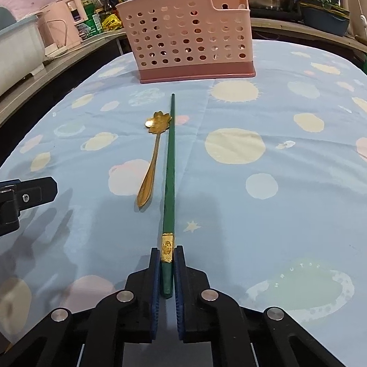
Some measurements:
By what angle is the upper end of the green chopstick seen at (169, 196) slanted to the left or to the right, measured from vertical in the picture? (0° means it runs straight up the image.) To the right by 2°.
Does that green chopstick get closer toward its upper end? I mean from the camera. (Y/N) N
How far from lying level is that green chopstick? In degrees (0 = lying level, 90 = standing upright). 2°.
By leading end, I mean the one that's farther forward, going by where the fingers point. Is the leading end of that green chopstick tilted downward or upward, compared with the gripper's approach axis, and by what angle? Upward by 38°.
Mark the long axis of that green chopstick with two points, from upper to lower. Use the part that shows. (172, 94) and (166, 298)
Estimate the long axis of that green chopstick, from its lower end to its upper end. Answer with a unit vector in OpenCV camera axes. (-0.02, -0.74, 0.67)
